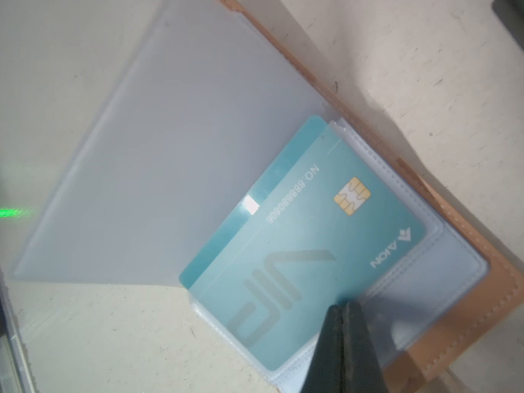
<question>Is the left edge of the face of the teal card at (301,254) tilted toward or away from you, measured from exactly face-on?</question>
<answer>away</answer>
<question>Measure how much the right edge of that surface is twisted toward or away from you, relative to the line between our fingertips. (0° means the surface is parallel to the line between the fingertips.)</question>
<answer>12 deg toward</answer>
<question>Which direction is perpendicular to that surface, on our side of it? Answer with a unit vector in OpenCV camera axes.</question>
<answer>[-0.43, 0.18, -0.88]</answer>
